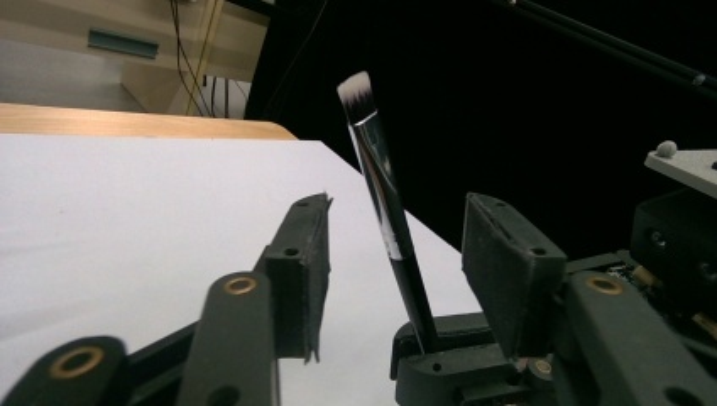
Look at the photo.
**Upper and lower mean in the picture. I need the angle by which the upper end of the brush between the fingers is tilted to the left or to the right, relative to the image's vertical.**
to the left by 16 deg

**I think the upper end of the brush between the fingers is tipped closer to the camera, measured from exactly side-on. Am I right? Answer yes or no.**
yes

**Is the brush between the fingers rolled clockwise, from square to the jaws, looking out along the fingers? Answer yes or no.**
no

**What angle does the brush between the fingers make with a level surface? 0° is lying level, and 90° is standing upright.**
49 deg

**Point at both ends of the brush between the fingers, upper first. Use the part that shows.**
(350, 75) and (430, 352)

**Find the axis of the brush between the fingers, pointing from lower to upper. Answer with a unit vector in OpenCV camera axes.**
[-0.28, -0.81, -0.51]

